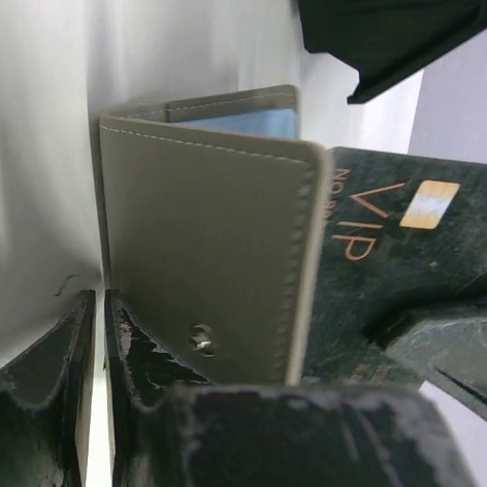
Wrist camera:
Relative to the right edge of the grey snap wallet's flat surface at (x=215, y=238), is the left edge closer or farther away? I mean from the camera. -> Farther away
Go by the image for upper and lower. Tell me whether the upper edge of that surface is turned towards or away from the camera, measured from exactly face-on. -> Towards
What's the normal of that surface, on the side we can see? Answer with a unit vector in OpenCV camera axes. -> (-0.68, 0.27, -0.68)
